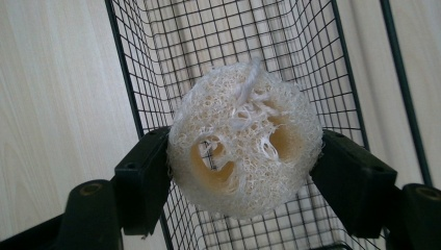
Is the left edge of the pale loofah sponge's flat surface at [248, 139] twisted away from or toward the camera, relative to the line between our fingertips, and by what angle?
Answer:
toward by 2°
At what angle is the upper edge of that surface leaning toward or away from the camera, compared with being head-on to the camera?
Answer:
toward by 13°
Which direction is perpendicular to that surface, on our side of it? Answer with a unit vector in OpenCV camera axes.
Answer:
x=0.05, y=0.15, z=-0.99
